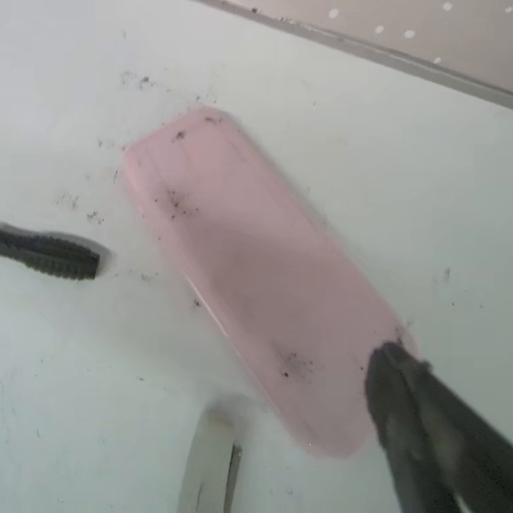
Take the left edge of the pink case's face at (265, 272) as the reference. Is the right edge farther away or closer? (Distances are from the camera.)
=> Farther away
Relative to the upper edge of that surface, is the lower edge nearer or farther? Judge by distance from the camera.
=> Nearer
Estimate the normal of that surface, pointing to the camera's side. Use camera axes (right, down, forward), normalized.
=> x=0.32, y=-0.35, z=-0.88
